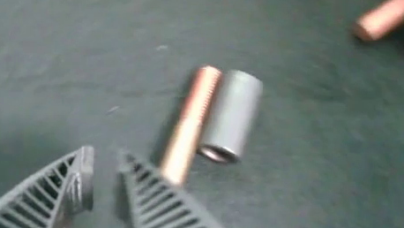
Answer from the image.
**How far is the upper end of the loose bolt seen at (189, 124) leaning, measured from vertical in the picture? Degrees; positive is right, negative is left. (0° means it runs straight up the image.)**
19

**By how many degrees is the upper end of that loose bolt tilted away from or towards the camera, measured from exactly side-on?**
27° away

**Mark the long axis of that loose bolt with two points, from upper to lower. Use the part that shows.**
(209, 65) and (170, 181)

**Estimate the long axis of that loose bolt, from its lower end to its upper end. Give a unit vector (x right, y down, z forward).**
[0.27, -0.84, 0.48]

